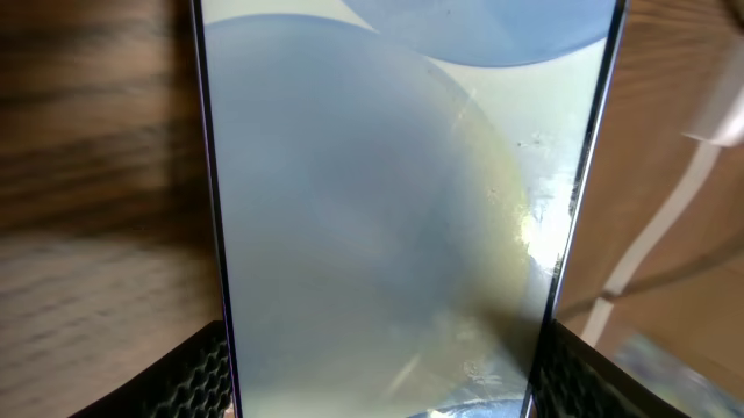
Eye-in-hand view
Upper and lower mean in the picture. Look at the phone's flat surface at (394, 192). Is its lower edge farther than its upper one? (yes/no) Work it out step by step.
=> Normal (right, down, forward): [0.01, 0.25, -0.97]
Result: Yes
